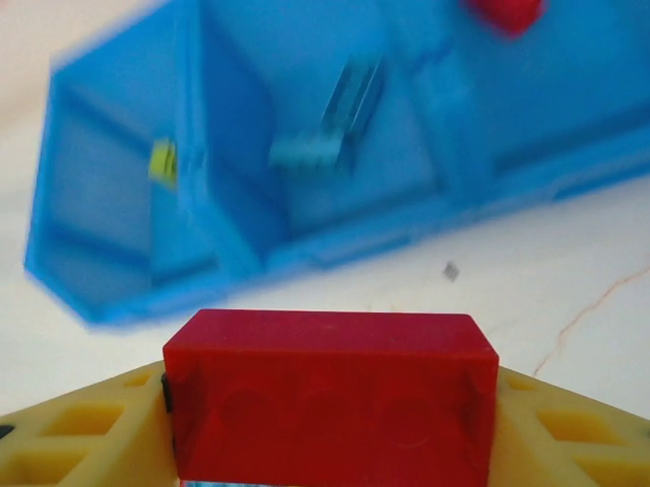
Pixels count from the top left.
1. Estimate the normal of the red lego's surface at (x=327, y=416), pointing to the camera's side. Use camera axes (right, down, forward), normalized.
x=-0.06, y=0.21, z=-0.98
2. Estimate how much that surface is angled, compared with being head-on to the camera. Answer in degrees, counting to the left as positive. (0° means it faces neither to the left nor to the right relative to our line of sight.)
4
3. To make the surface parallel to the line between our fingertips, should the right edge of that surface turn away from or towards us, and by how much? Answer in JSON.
{"turn": "away", "degrees": 3}
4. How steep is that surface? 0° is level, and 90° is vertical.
35 degrees
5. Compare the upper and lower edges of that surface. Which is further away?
lower
